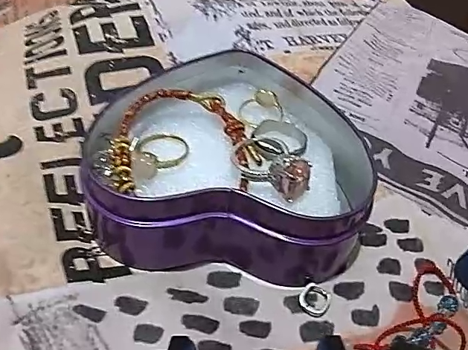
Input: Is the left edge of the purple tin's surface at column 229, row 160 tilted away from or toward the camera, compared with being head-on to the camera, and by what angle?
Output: 10° toward the camera
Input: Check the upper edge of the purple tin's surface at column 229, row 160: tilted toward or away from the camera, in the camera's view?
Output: away from the camera
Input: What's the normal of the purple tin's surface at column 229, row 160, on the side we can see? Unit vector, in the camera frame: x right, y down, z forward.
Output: (0.12, -0.71, -0.69)
